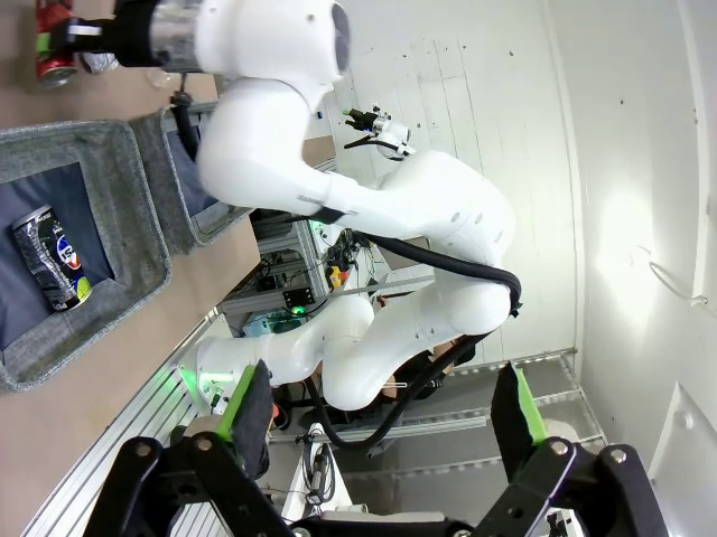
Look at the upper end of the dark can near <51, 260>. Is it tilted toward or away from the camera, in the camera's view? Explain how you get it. Ends: upper <27, 213>; lower <78, 306>
Axis, lower to upper (right, down, forward): [-0.23, -0.83, -0.51]
Result: Toward the camera
